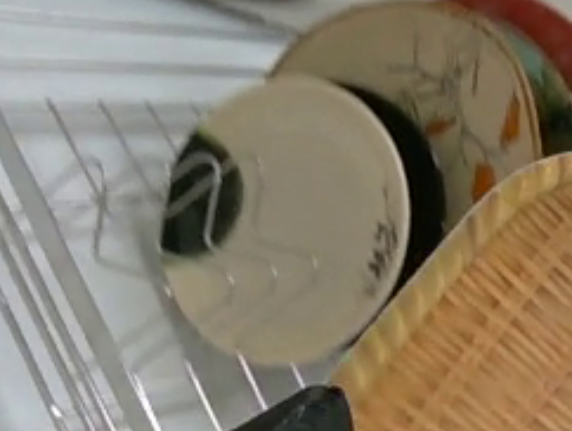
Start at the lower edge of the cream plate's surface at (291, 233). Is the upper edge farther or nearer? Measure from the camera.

Farther

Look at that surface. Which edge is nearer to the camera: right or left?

Right

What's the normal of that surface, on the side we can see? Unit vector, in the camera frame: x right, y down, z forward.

(-0.56, -0.15, -0.82)

